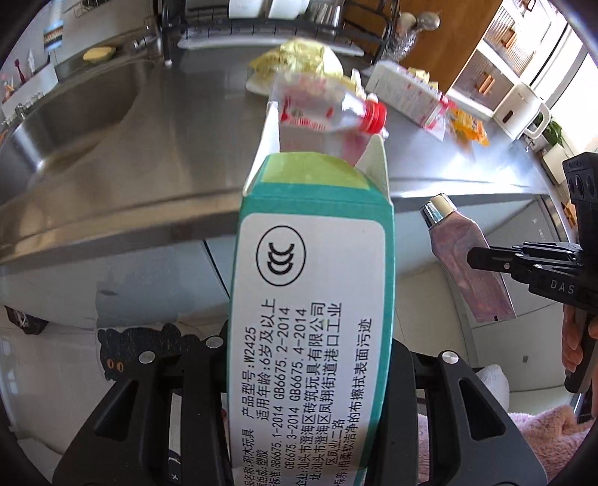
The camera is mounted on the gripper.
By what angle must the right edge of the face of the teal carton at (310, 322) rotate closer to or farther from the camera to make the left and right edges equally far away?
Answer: 0 degrees
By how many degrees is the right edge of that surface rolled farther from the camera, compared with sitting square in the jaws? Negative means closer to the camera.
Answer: -4
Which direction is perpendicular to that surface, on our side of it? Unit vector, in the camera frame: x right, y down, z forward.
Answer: x=-0.05, y=-0.23, z=-0.97
